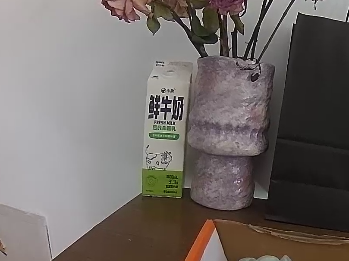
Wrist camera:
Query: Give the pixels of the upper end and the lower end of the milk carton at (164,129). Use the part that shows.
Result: (172,61) and (159,197)
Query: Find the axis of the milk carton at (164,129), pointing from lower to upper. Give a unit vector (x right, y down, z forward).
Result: [0.09, -0.99, -0.12]
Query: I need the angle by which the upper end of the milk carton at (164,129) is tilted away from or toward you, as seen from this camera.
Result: toward me by 7 degrees
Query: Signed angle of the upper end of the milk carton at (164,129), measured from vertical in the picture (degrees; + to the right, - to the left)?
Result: 5
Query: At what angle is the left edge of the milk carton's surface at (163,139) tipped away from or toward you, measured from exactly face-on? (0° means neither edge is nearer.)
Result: away from me by 9 degrees
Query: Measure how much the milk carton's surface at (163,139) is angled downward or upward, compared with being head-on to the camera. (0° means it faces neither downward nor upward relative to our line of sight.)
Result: downward by 8 degrees
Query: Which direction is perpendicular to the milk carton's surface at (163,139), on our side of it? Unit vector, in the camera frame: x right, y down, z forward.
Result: [-0.12, 0.11, -0.99]
